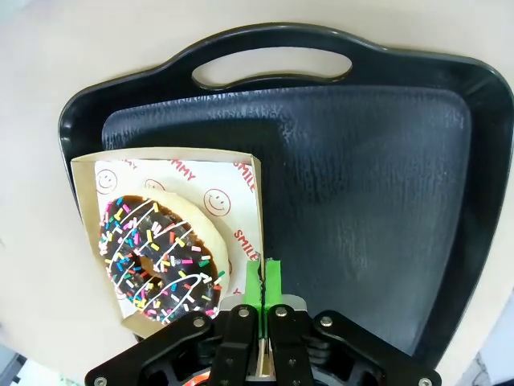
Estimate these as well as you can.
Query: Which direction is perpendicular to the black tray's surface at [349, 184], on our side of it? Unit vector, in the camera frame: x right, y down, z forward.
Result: [-0.13, 0.39, -0.91]
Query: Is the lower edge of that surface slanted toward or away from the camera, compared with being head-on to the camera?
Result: away
